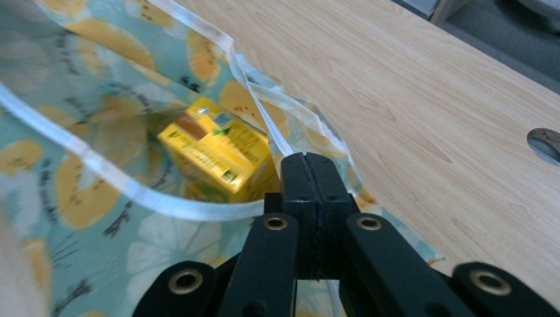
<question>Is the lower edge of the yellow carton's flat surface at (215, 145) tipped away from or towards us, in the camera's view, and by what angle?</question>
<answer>Towards us by 30°</answer>
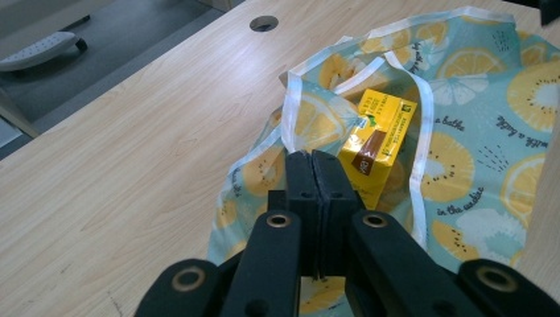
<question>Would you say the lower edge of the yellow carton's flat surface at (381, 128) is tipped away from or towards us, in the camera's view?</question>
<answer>Towards us</answer>
